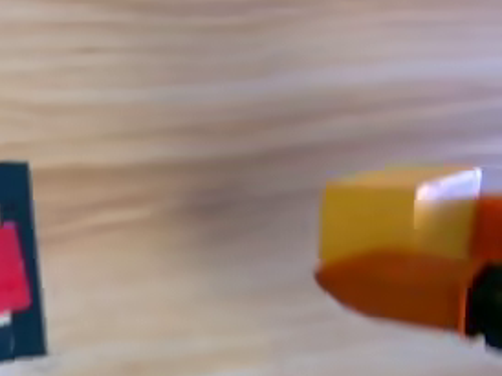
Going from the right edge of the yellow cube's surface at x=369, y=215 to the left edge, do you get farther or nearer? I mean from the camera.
farther
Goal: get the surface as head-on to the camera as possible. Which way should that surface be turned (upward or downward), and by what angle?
turn it upward by 9°
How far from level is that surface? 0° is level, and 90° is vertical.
81°
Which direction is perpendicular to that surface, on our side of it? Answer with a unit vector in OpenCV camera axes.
[-0.66, 0.12, -0.74]
